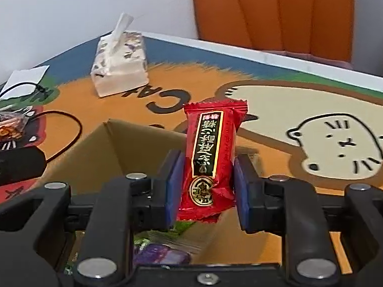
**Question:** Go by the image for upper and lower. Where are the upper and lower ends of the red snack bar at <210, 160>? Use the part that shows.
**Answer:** <217, 96> and <202, 225>

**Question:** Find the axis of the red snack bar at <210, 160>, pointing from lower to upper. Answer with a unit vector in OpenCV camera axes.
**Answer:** [0.13, -0.90, 0.41]

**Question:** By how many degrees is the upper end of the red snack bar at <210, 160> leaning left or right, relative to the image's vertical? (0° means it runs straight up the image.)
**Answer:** Right by 7 deg

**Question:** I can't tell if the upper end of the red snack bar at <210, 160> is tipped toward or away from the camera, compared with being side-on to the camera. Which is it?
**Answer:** Away

